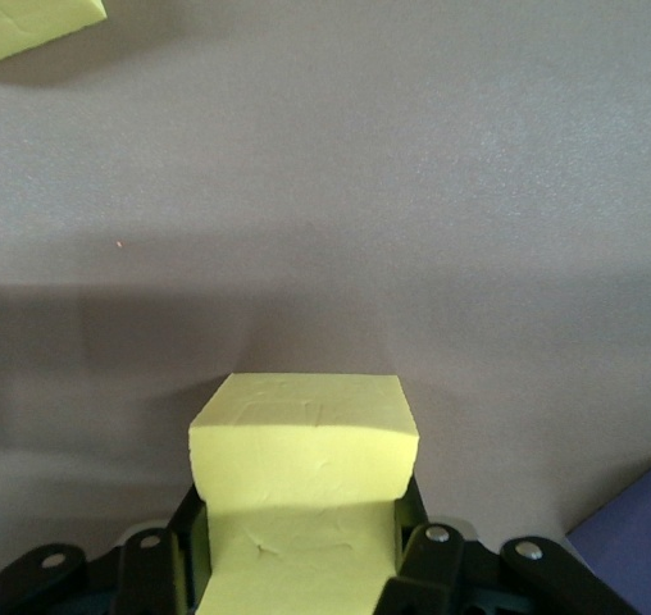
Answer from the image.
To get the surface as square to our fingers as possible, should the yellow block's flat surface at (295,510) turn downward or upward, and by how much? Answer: turn it 1 degree down
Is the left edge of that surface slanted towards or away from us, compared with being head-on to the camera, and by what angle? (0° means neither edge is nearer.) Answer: 5 degrees away
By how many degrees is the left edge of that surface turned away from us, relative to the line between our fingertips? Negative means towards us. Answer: 0
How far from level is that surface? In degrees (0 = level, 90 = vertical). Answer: 2 degrees
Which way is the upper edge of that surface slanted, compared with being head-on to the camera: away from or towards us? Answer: towards
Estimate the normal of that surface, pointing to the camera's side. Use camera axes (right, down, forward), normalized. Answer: [-0.02, 0.09, -1.00]
